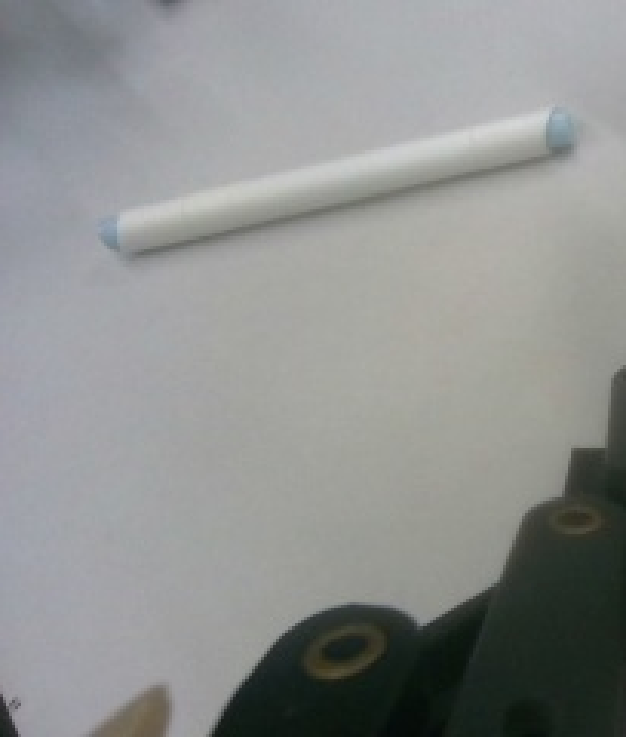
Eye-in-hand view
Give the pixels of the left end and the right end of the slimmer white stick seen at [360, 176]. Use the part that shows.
[101, 238] and [573, 126]
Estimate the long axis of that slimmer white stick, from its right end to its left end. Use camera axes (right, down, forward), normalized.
(-0.85, 0.20, 0.49)
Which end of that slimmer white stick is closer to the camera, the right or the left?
the right end
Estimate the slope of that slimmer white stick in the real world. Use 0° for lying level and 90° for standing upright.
0 deg
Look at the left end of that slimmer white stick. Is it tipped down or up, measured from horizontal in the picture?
down
